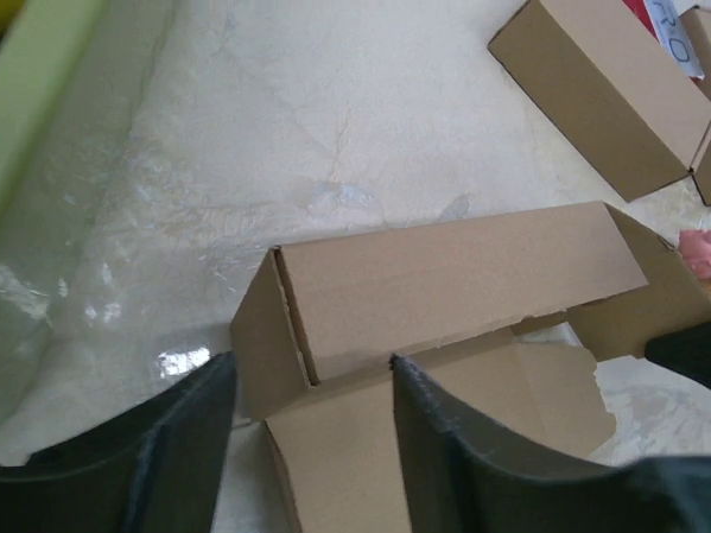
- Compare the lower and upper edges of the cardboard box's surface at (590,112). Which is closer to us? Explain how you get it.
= Normal (right, down, forward): x=-0.54, y=0.62, z=-0.57
Result: upper
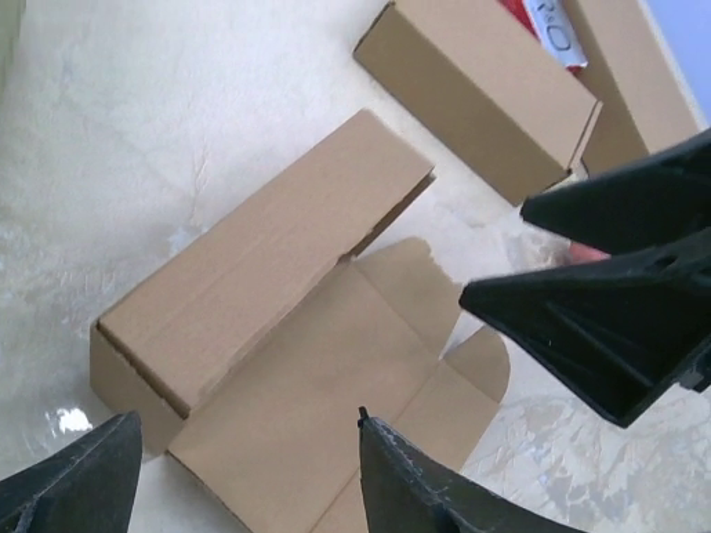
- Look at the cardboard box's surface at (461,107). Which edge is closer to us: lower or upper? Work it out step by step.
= Normal (right, down, forward): x=-0.38, y=0.65, z=-0.65
Result: upper
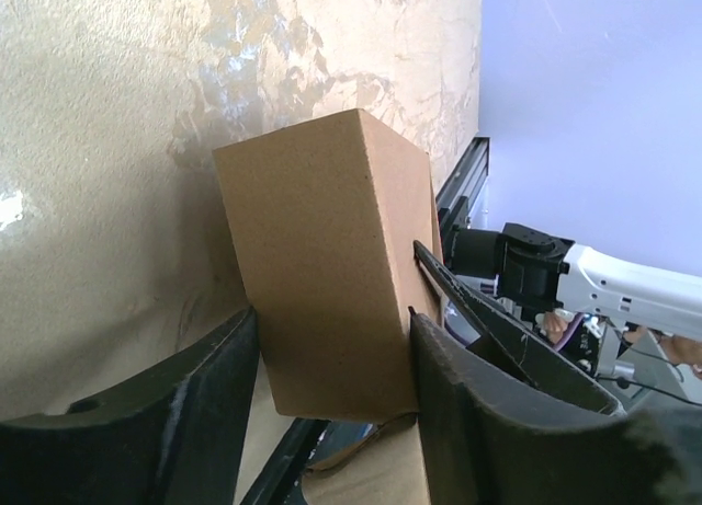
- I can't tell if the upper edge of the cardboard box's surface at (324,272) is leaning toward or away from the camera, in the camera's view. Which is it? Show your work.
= Normal (right, down, forward): x=-0.28, y=0.17, z=-0.94
Result: toward
